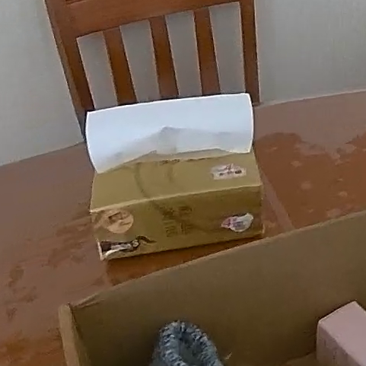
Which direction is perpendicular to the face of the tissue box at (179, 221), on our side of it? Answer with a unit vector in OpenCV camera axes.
x=0.07, y=0.53, z=-0.85
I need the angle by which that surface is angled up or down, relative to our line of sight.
down by 36°
